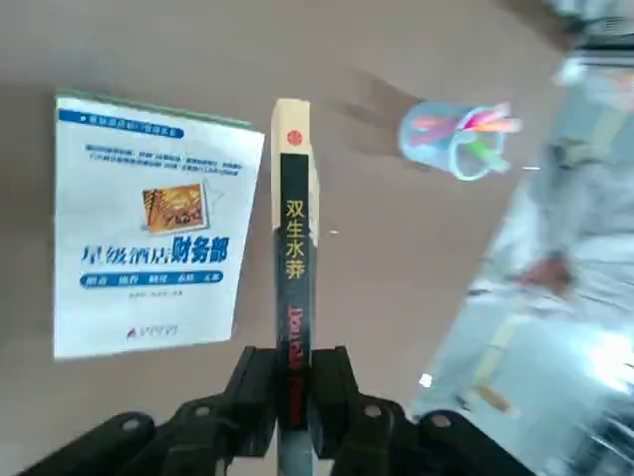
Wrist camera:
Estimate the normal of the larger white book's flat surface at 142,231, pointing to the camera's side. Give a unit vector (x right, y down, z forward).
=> (0.49, 0.39, -0.78)
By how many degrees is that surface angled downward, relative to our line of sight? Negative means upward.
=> 22
